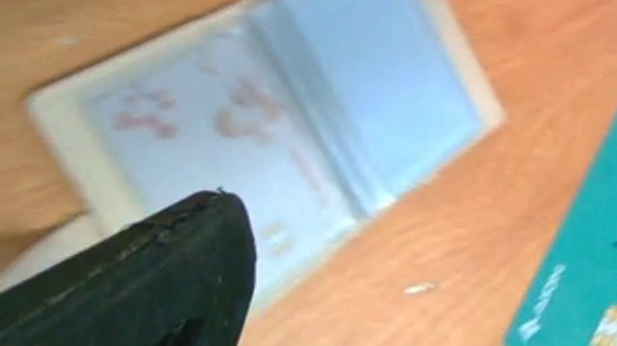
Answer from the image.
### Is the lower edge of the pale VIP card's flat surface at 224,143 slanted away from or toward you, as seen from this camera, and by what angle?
toward me by 3°

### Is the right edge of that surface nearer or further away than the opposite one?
further away

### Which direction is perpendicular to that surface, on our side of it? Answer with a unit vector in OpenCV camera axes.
(0.36, -0.03, -0.93)

